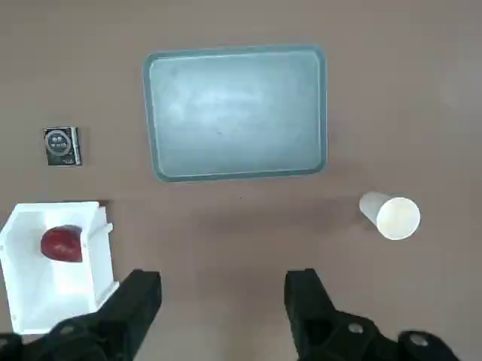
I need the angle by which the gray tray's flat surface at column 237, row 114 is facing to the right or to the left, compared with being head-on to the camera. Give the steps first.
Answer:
Normal (right, down, forward): x=0.01, y=0.17, z=-0.98
Result: 0 degrees
